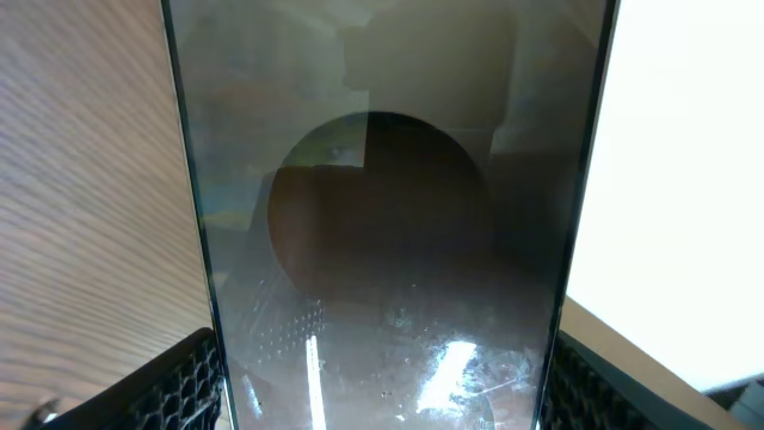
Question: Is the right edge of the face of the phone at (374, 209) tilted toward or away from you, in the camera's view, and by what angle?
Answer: 2 deg toward

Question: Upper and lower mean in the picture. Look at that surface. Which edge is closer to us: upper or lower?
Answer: upper

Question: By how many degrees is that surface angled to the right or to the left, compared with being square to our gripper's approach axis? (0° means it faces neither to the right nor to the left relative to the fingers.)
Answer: 0 deg

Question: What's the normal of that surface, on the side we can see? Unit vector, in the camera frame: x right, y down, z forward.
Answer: x=-0.01, y=0.30, z=-0.95

